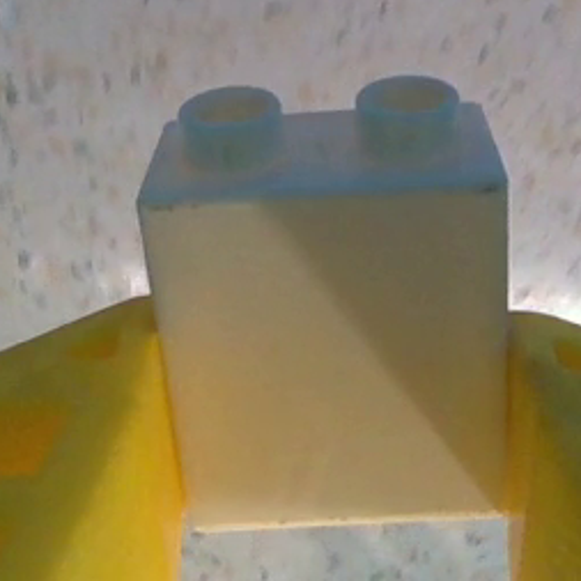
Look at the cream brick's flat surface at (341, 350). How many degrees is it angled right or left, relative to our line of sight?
0°
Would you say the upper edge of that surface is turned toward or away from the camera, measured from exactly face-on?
toward
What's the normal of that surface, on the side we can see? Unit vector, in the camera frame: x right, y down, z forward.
x=-0.05, y=0.54, z=-0.84
